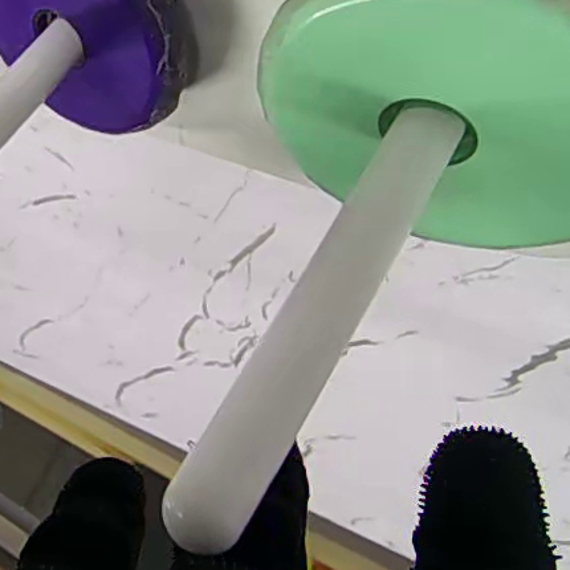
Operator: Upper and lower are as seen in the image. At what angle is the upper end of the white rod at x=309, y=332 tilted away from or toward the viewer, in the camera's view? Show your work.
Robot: Ends: upper x=438, y=108; lower x=183, y=548
Axis, lower to upper (right, down, forward): x=0.45, y=-0.77, z=0.45
Result: Away by 28 degrees
